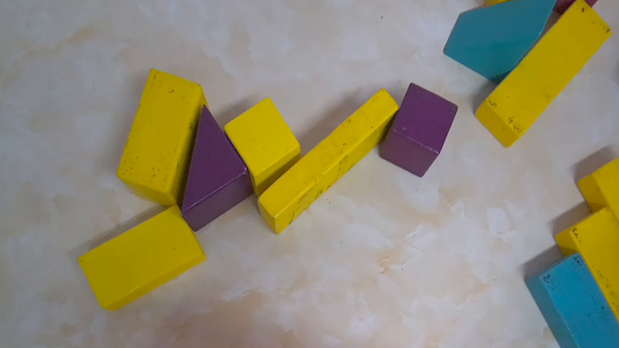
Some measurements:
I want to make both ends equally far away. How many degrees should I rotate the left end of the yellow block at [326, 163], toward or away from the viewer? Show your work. Ends: left [265, 219]; right [395, 101]
Axis, right to left (right, down, forward): x=-0.74, y=0.59, z=-0.31
Result: Turn it away from the viewer by 22 degrees.
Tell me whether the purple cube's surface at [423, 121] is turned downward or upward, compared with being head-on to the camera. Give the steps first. Normal (right, down, forward): x=0.03, y=-0.40, z=-0.92
Result: Up.
